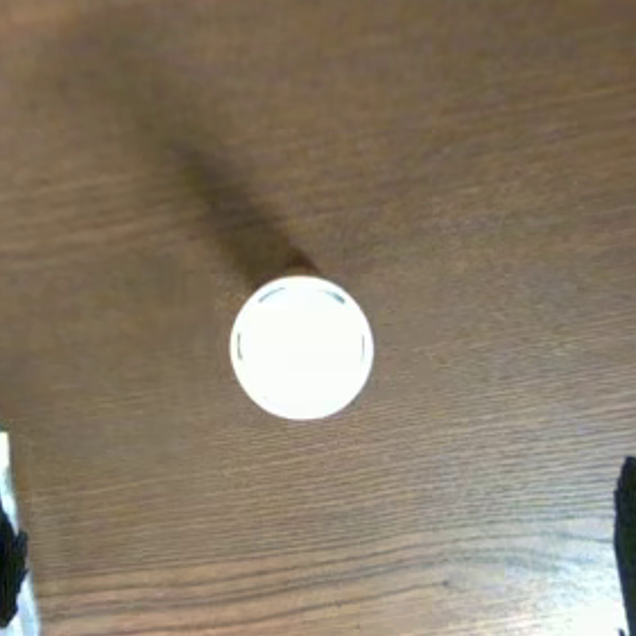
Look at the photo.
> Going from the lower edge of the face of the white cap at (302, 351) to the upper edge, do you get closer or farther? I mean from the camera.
Closer.
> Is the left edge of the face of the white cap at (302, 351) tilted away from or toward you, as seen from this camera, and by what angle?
Toward me by 3°.
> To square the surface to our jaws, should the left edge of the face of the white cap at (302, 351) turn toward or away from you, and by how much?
Turn it away from me by 1°.
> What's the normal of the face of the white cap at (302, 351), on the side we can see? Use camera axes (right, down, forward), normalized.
(0.07, 0.13, -0.99)
